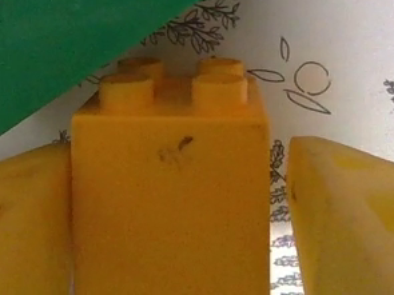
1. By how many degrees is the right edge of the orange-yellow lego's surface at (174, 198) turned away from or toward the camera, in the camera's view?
toward by 5 deg
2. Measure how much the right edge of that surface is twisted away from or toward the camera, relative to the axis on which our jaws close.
toward by 4 deg
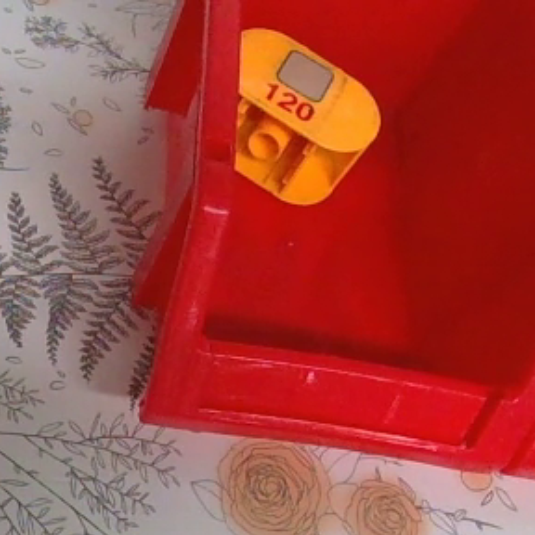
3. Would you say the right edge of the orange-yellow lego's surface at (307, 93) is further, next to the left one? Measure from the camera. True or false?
true
